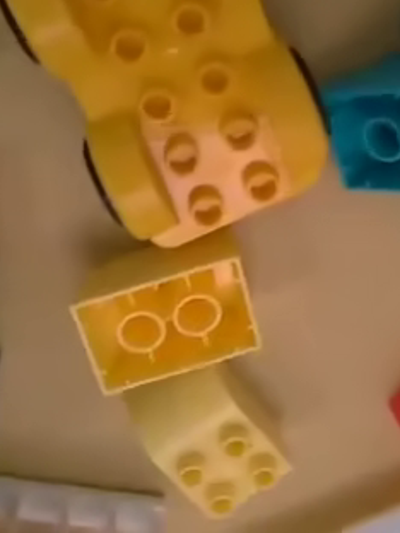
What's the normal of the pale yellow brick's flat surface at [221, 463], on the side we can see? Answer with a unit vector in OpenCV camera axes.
[0.15, 0.47, -0.87]
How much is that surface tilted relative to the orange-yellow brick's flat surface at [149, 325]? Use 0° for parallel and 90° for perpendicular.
3 degrees
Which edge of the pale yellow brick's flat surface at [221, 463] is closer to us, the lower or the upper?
upper
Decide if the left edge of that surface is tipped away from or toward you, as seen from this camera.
toward
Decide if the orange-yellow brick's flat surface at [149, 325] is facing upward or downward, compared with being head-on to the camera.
down
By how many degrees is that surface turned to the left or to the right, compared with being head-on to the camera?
right by 3 degrees
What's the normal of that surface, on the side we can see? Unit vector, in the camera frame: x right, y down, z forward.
[0.11, 0.47, -0.88]
